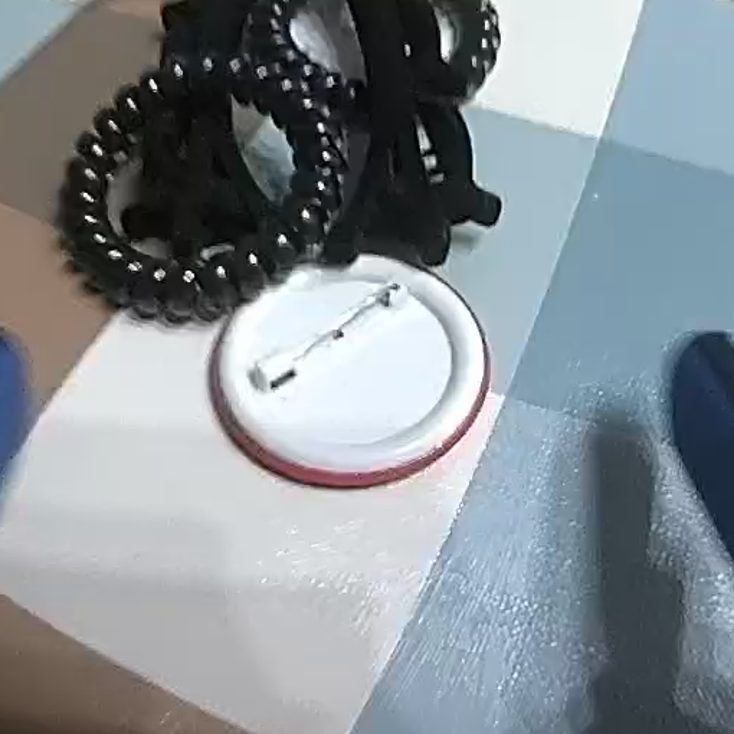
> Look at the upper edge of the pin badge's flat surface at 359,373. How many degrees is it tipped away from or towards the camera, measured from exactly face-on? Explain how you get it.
Normal (right, down, forward): (0.00, -0.54, -0.84)
Result: 33 degrees away from the camera
